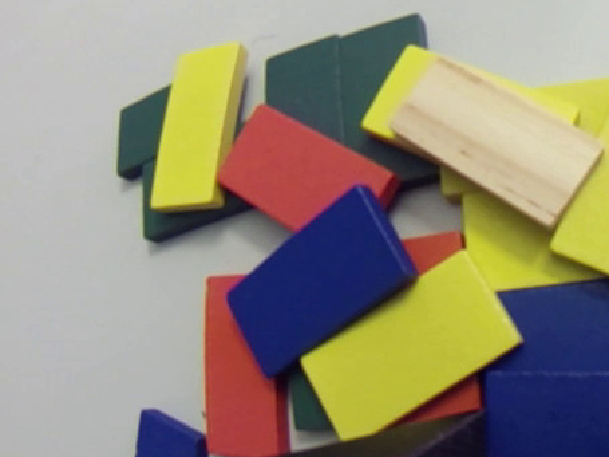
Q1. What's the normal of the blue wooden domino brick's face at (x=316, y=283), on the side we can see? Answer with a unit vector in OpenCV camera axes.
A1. [-0.54, -0.01, -0.84]

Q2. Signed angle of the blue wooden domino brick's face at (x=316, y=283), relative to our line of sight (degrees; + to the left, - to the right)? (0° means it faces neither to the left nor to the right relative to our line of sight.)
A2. 32

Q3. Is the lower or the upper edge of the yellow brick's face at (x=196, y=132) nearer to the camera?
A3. Lower

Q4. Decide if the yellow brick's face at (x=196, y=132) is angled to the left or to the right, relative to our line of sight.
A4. Left

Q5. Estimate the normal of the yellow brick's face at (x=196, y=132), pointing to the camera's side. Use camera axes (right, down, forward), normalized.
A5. [-0.46, -0.19, -0.87]

